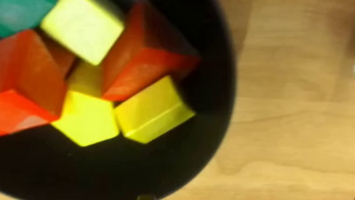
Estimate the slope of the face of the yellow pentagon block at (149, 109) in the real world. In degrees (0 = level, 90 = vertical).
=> 27°
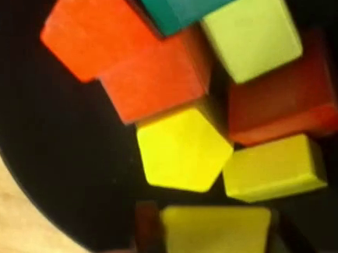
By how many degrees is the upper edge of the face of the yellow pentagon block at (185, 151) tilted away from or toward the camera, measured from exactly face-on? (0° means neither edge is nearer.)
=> toward the camera by 28°
